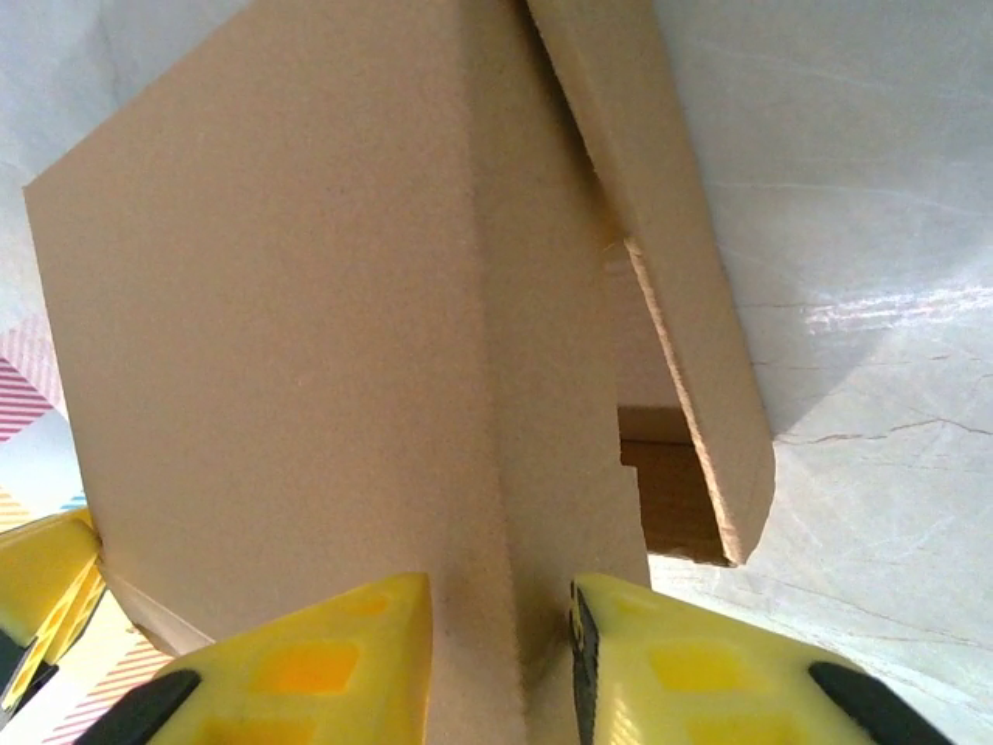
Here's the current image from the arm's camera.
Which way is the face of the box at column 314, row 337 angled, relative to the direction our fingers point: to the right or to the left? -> Left.
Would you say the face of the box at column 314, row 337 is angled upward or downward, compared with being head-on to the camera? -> Down.
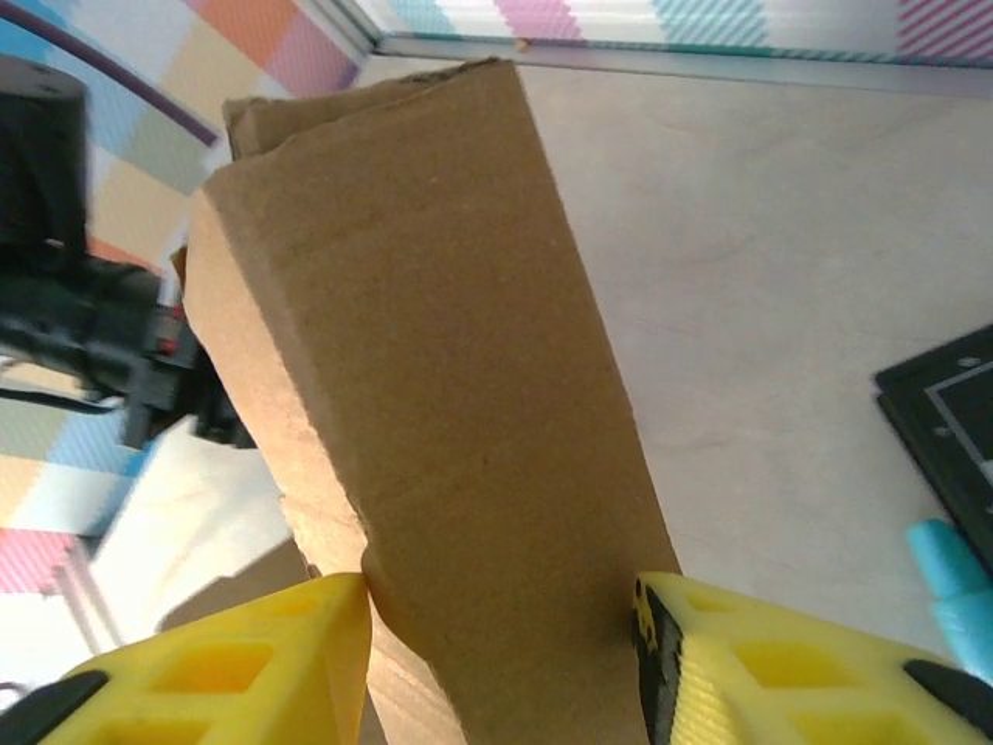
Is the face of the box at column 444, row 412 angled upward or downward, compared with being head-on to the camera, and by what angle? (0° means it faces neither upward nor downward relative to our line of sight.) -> 11° down.
